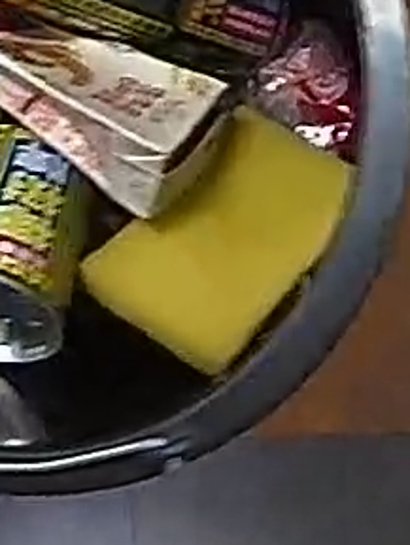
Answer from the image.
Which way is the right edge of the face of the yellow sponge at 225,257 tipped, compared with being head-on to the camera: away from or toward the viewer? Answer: Toward the viewer.
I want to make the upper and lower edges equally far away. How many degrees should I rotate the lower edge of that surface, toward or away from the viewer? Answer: Turn it away from the viewer by 7°.
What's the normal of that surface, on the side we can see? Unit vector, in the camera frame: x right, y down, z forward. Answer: [-0.17, -0.11, -0.98]
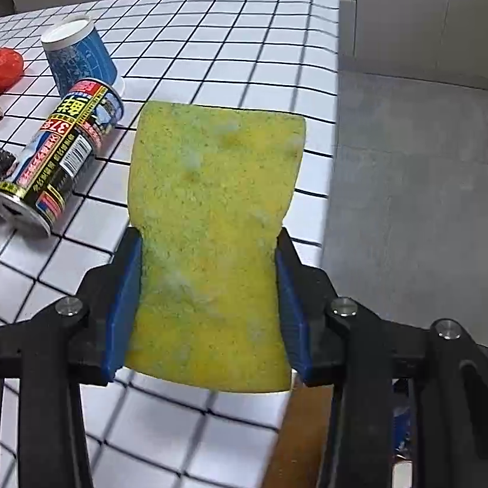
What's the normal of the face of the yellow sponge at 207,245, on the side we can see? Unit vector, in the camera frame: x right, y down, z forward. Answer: [-0.03, -0.19, -0.98]
